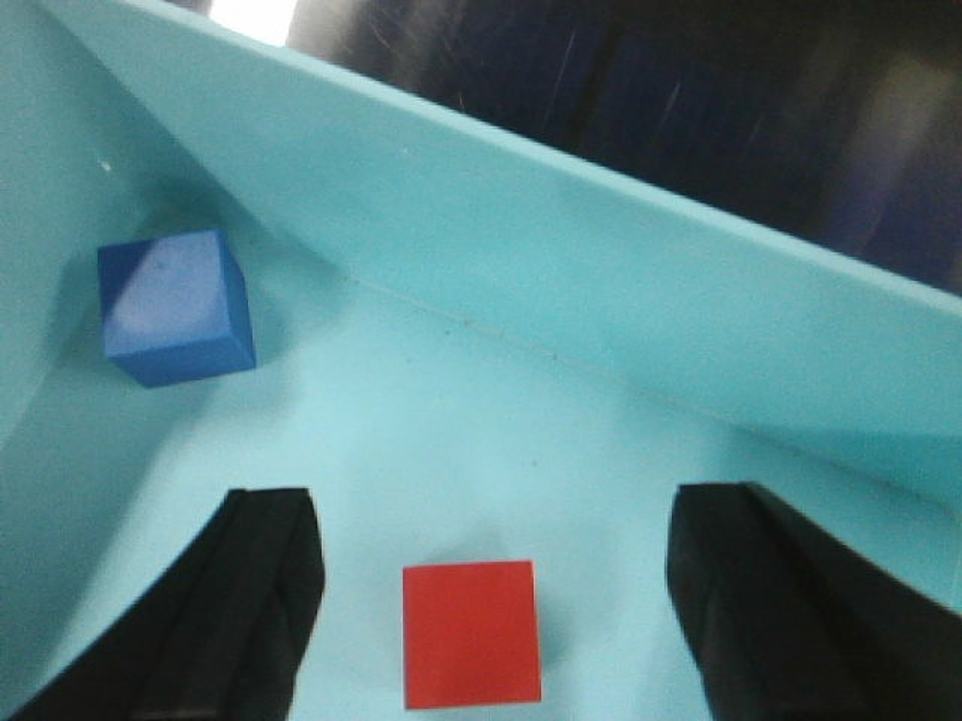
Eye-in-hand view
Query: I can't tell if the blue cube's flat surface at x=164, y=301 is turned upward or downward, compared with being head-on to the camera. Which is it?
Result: Up.
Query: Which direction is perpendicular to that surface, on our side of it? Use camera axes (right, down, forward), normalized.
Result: (0.07, -0.32, -0.94)
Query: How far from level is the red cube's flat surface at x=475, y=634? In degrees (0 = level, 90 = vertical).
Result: 3 degrees.
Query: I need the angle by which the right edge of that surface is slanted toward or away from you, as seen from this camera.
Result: 3 degrees away.
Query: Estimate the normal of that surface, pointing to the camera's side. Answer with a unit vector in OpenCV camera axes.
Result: (0.06, -0.36, -0.93)
